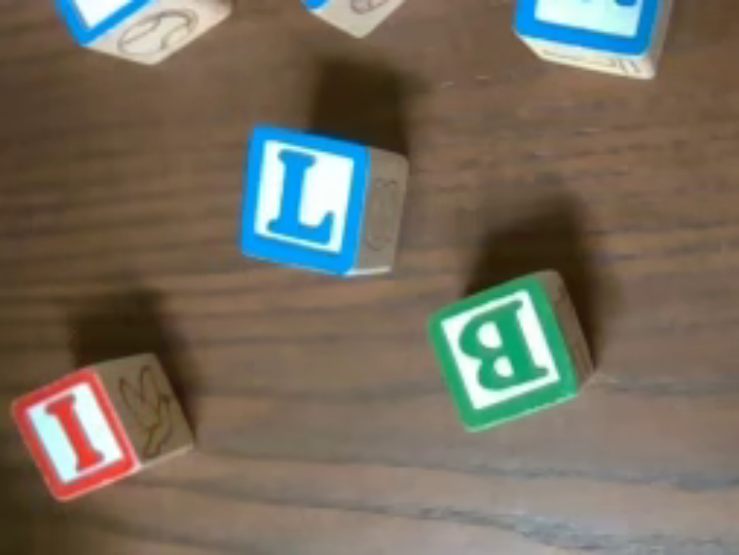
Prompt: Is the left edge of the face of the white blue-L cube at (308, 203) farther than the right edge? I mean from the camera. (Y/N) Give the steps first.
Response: Normal (right, down, forward): [-0.34, 0.05, -0.94]
Result: Y

